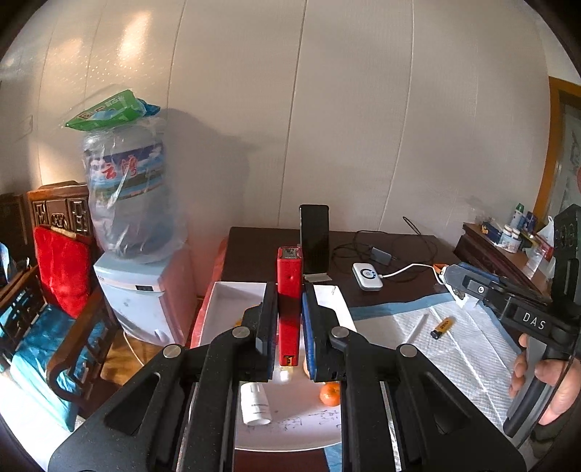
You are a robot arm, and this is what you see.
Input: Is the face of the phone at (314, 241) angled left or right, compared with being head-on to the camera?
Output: Right
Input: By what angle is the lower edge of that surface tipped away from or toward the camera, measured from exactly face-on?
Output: 4 degrees away from the camera
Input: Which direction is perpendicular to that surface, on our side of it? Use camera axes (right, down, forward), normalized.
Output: x=0.29, y=0.04, z=-0.96
